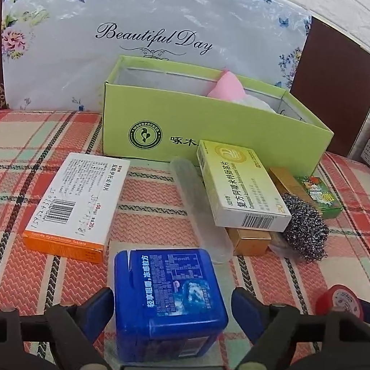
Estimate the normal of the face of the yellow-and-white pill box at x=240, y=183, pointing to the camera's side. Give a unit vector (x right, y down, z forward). (0.21, -0.81, -0.55)
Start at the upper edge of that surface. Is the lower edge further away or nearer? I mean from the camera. Nearer
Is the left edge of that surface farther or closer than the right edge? Closer
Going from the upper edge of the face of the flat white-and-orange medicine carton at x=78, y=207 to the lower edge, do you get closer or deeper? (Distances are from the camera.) Closer
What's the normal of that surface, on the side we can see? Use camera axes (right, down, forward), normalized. (0.20, -0.76, -0.62)
